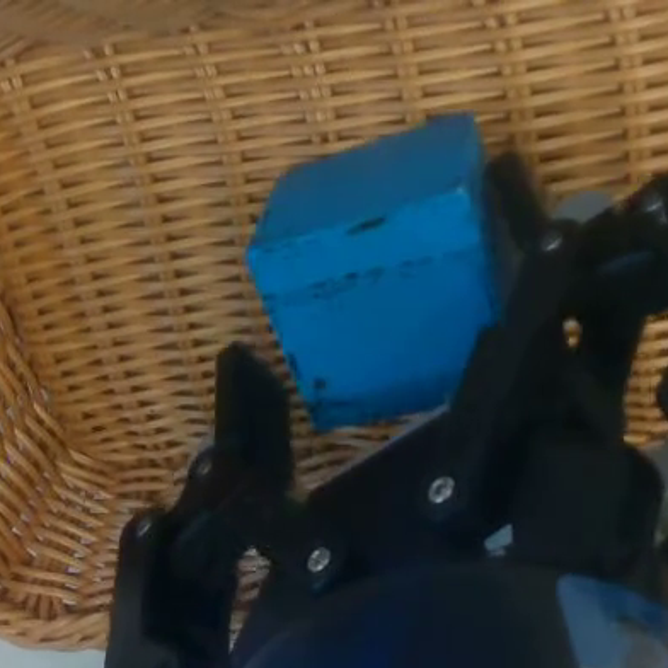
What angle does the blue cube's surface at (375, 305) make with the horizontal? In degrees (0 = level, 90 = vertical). 3 deg
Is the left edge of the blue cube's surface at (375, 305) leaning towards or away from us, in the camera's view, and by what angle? 7 deg away
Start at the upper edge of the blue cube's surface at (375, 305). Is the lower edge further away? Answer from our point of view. yes
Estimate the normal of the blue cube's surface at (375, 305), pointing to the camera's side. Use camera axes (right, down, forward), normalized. x=-0.14, y=0.46, z=-0.88
